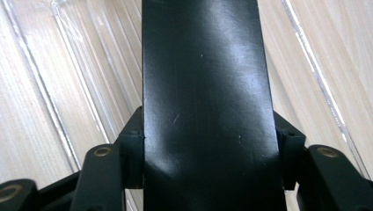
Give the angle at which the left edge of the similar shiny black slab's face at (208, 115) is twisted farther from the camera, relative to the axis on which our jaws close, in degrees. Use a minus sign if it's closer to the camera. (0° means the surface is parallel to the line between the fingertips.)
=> -1
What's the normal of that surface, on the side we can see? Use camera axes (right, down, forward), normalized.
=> [0.02, -0.17, -0.98]
